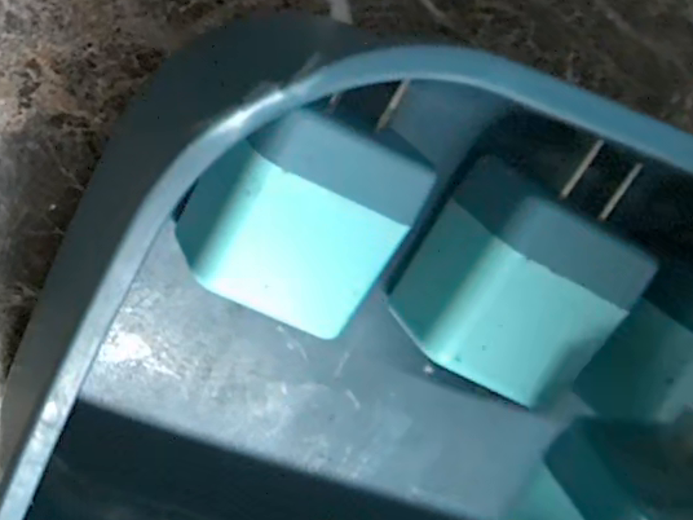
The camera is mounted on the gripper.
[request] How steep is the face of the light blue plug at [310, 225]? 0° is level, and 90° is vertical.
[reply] 1°
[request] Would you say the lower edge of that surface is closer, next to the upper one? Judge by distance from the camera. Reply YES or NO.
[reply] NO
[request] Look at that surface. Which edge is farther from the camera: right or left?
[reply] right
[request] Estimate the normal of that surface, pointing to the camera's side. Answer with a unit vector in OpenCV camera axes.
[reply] (0.36, 0.48, -0.80)
